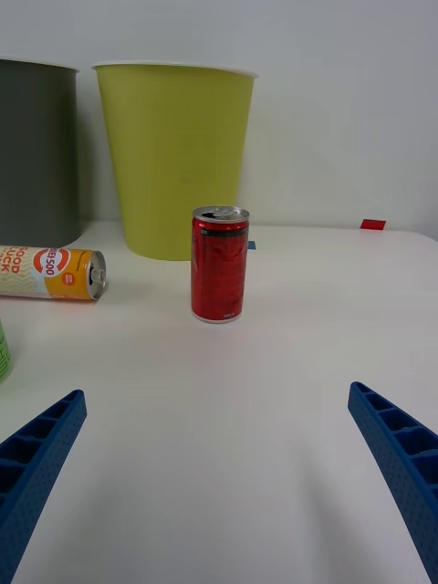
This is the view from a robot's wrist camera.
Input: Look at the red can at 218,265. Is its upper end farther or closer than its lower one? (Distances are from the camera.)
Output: Closer.
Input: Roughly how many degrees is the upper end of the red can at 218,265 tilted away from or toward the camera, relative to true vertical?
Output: Toward the camera by 1 deg.
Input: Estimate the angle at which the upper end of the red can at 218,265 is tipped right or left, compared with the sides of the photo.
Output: Right by 3 deg.
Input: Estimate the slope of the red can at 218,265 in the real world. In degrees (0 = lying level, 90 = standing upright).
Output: 89 deg.
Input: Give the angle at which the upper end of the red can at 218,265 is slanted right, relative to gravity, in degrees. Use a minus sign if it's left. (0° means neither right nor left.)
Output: 0
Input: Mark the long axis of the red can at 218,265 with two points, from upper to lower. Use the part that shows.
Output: 222,206 and 216,322
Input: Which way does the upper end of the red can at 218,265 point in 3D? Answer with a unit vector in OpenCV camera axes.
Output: (0.05, -0.87, -0.48)
